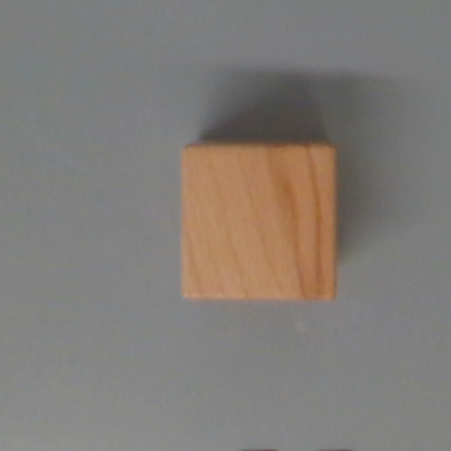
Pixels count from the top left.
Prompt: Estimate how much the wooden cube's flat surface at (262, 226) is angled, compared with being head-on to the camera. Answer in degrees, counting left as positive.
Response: 1

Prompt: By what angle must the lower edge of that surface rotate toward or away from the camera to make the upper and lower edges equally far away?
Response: Turn it 6° toward the camera

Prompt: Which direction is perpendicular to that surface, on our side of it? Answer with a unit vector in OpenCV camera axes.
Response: [-0.05, 0.11, -0.99]

